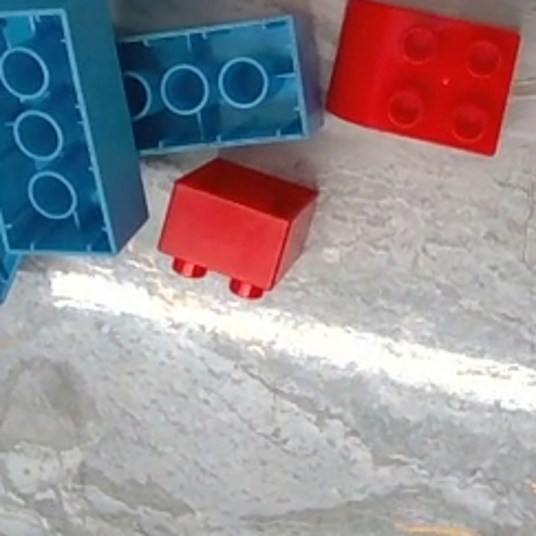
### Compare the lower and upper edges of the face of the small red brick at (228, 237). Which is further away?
lower

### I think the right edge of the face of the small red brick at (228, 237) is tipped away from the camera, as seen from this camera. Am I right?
no

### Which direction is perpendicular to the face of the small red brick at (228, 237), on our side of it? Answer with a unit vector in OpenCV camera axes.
(-0.29, 0.33, -0.90)

